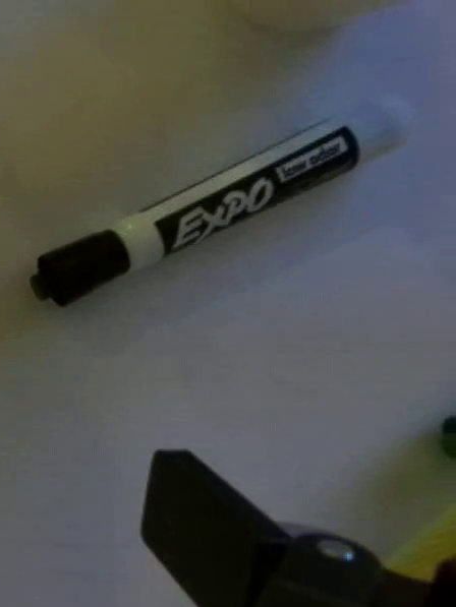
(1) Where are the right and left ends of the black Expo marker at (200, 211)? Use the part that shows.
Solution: (410, 110) and (34, 291)
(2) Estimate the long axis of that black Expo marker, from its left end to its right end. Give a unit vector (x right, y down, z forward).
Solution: (0.80, -0.42, 0.43)
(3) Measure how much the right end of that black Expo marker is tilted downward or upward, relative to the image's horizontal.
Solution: 26 degrees up
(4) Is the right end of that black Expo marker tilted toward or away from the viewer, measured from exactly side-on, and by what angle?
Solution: 28 degrees away
